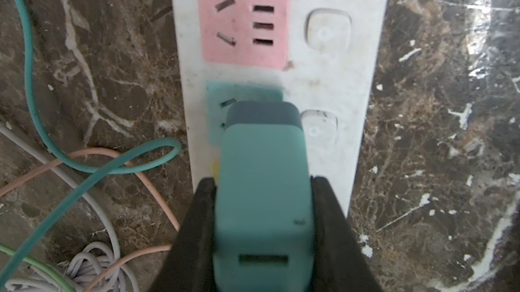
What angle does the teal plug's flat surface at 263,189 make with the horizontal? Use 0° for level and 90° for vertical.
88°.
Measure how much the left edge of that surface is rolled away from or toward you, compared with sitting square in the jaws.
1° toward me.
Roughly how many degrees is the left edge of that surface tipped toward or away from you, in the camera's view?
1° toward me.
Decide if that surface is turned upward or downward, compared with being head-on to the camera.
Upward.
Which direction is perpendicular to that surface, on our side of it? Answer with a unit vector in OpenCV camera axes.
(0.01, -0.68, -0.74)
